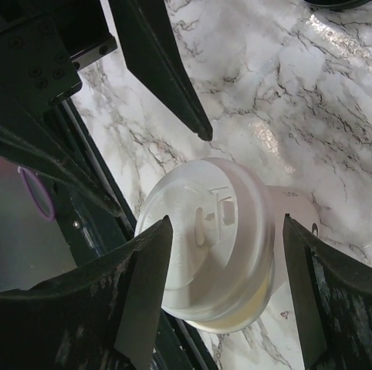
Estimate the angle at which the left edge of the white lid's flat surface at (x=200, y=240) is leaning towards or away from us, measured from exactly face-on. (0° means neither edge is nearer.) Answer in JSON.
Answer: {"direction": "away", "degrees": 42}
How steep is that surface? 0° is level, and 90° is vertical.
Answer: 15°
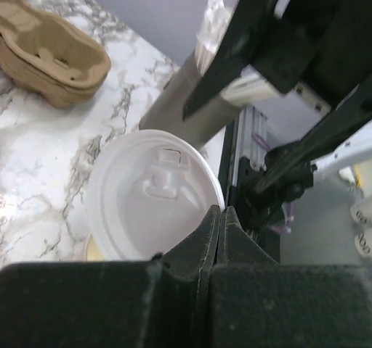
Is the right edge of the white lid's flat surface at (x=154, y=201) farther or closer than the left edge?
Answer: Closer
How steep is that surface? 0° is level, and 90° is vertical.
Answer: 66°
